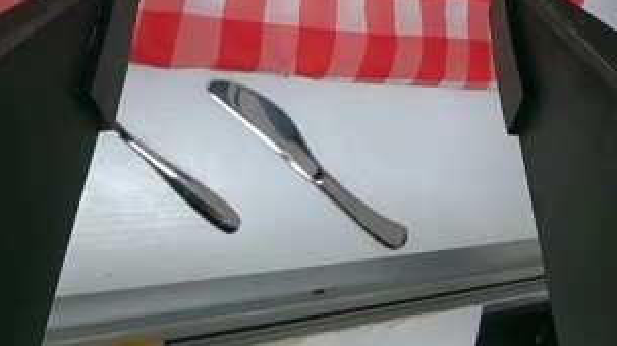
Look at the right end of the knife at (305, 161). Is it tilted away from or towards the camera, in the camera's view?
Away.
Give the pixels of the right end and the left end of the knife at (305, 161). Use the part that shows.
(398, 251) and (217, 75)
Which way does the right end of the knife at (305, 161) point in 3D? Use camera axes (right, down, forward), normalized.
(0.56, 0.51, 0.66)
